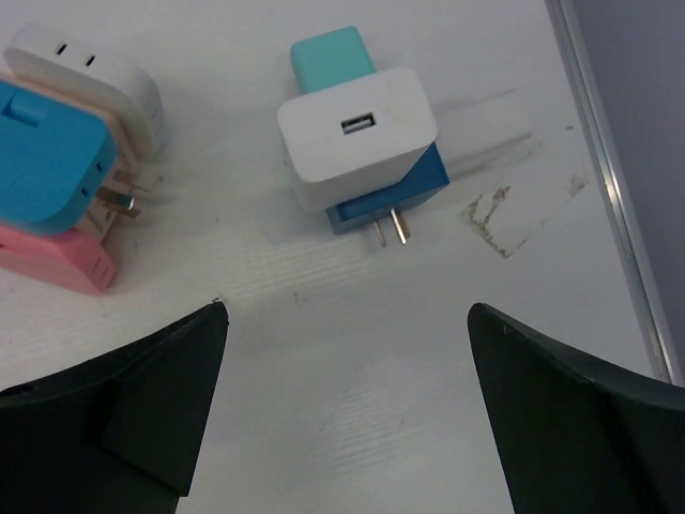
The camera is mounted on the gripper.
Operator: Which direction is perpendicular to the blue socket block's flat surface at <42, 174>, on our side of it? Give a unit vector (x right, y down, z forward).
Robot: x=0.22, y=-0.19, z=-0.96
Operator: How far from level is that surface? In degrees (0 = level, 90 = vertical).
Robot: 7°
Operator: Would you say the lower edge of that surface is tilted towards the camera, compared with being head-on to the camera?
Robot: yes
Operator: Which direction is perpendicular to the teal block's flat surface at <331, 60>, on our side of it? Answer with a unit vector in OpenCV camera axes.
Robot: x=0.07, y=-0.14, z=-0.99
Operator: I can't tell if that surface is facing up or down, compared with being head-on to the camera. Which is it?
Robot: up
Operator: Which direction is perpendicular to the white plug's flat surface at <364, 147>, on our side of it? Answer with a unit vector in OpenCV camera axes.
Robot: x=0.09, y=-0.10, z=-0.99
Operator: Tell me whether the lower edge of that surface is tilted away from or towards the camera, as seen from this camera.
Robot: towards
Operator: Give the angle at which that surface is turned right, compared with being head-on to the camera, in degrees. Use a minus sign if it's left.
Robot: 9
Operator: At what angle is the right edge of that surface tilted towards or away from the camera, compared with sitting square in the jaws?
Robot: 7° away
